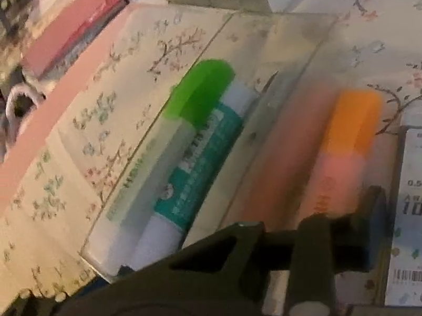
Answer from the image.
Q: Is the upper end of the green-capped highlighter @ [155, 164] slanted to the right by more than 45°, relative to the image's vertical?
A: no
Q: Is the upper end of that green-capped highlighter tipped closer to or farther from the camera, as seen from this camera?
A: farther from the camera
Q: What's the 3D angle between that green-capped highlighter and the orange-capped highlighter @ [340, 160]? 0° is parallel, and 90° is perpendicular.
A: 2°
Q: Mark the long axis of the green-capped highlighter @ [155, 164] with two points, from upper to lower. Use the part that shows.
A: [223, 59] and [100, 274]
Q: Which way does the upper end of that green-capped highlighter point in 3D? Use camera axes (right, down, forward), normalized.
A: [0.48, -0.82, 0.32]
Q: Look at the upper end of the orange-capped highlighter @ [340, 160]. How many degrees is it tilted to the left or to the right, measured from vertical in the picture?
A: 20° to the right
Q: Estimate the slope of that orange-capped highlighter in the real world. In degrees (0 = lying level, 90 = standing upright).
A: 1°
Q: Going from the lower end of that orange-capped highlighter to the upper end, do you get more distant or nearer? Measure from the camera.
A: more distant
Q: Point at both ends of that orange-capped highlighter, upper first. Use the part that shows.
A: [367, 88] and [314, 233]
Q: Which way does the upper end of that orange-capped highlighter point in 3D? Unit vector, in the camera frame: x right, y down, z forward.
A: [0.46, -0.83, 0.31]
